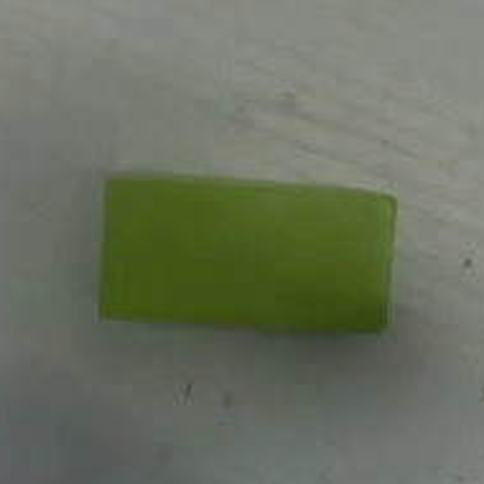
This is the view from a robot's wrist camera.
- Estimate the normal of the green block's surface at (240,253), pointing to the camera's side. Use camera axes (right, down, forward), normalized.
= x=0.08, y=0.06, z=-1.00
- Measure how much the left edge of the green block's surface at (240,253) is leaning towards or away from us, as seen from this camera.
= towards by 4 degrees
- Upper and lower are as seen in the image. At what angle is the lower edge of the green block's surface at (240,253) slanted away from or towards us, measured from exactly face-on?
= away by 4 degrees
